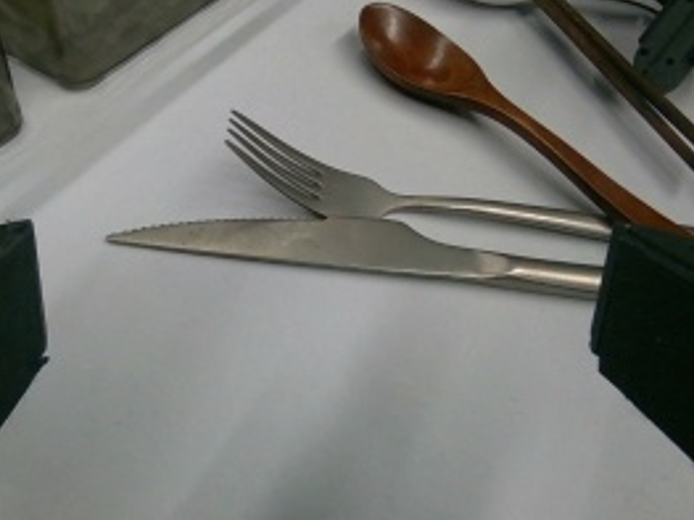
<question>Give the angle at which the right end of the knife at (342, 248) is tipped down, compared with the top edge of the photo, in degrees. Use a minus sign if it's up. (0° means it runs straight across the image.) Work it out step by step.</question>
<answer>Ends: right (600, 276); left (111, 223)
Result: 6</answer>
